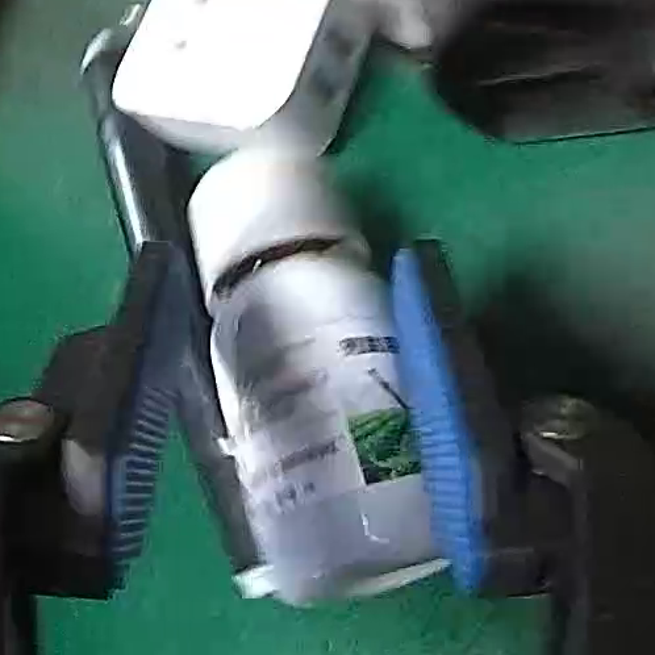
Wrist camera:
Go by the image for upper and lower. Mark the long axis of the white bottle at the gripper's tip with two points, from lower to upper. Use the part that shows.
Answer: [354, 596] and [252, 147]
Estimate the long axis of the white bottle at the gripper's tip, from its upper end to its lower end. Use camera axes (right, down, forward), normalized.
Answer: [0.22, 0.90, -0.37]
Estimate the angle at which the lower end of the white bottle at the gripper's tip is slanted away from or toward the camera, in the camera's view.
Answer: 21° toward
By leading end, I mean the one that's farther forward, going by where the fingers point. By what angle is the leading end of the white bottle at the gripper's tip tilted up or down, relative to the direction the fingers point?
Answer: 33° up
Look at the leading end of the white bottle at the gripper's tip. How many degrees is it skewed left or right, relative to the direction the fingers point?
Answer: 13° left
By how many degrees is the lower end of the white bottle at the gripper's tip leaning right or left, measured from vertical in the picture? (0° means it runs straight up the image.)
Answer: 13° right
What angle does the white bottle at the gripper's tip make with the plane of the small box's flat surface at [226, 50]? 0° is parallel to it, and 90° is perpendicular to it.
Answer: 3°
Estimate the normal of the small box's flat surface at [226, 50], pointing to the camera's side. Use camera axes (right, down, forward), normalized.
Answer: [-0.37, -0.22, -0.90]
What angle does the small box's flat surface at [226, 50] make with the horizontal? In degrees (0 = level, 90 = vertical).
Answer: 4°
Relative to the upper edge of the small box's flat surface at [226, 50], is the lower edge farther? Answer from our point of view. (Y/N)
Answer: N
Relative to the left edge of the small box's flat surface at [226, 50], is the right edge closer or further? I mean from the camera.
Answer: closer
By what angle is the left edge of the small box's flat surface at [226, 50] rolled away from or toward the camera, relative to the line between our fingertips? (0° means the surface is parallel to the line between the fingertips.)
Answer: 25° away
